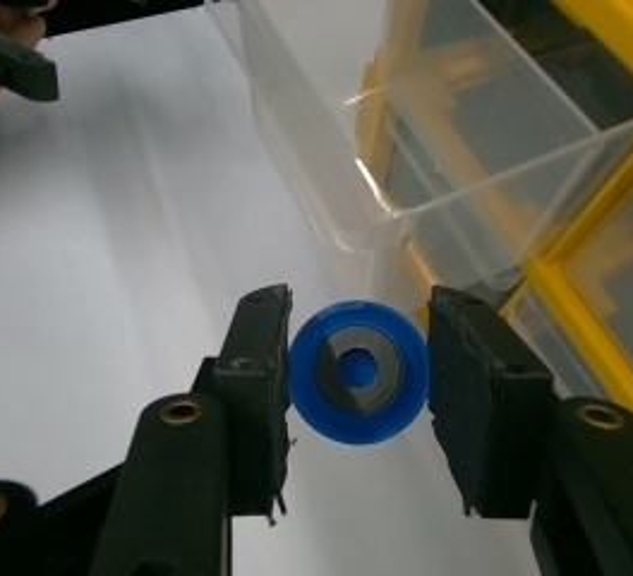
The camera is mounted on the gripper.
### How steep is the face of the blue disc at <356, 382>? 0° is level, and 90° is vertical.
20 degrees.

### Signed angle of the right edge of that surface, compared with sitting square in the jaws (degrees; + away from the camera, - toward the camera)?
-5

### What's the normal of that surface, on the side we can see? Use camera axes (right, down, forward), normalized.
[-0.06, -0.14, -0.99]

